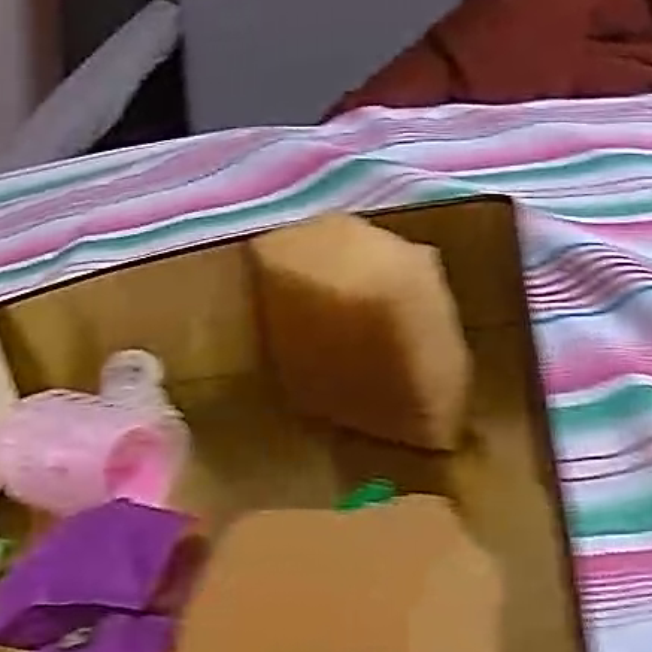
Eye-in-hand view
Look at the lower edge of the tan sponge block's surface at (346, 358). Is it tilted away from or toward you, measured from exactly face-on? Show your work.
Normal (right, down, forward): [-0.62, 0.55, -0.56]
Result: away

